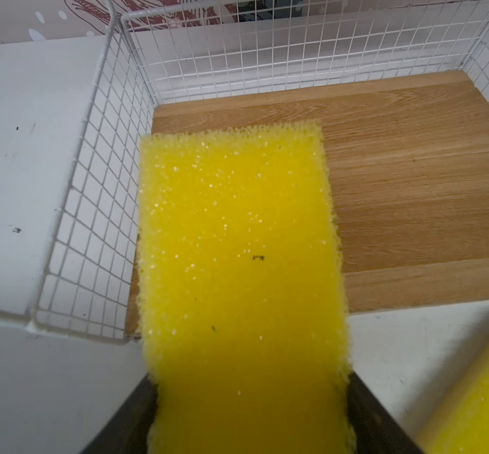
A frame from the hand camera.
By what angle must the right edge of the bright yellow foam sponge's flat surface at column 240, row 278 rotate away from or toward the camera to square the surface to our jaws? turn it toward the camera by 2°
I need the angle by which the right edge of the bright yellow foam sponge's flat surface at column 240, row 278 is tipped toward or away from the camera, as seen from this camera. 0°
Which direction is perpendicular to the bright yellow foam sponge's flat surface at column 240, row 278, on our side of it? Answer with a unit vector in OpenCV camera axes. x=0.02, y=-0.19, z=-0.98
